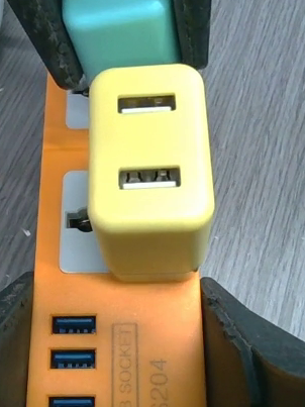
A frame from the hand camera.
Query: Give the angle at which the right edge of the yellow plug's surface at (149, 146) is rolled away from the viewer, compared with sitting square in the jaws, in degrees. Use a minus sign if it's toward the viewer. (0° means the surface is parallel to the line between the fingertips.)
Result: -4
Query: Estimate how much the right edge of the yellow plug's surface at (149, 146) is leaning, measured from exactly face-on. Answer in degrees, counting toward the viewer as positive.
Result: 2
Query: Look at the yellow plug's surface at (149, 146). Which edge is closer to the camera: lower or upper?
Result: lower
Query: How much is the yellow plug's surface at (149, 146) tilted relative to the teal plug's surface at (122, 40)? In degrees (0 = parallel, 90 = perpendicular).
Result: 80 degrees
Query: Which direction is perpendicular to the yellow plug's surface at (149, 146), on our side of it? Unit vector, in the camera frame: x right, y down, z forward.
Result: [-0.02, -0.39, -0.92]
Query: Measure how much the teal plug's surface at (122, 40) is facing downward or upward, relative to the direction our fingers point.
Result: down by 11 degrees
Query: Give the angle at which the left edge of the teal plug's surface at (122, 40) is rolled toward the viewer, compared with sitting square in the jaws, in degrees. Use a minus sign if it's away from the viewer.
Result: -2
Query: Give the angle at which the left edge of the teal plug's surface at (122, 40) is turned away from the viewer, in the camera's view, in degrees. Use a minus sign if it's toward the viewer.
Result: 2
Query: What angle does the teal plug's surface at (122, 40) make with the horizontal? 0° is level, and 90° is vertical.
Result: 86 degrees
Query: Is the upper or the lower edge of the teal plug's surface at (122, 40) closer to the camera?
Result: upper
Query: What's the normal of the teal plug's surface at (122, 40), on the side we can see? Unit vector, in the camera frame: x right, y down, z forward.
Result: [0.00, 0.84, -0.54]
